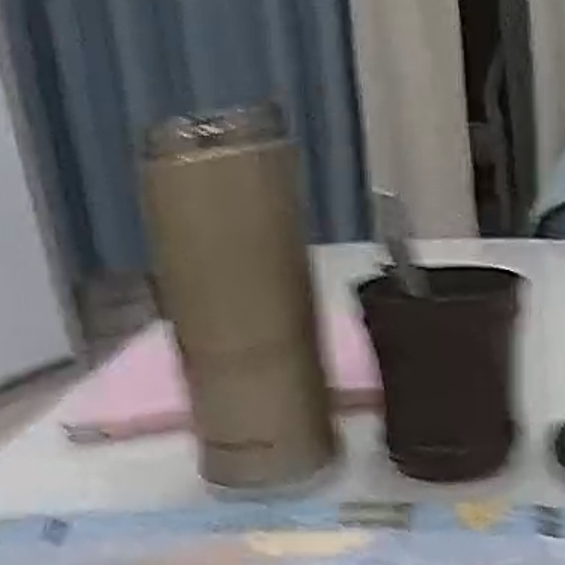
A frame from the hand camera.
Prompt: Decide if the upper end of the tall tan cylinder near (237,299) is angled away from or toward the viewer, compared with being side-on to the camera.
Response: toward

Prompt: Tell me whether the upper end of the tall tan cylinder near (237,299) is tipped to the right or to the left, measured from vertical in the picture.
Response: left

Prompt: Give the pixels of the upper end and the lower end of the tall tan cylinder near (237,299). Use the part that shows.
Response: (207,112) and (268,491)

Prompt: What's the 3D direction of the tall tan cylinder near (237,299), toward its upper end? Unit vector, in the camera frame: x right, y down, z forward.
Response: x=-0.13, y=-0.97, z=-0.20

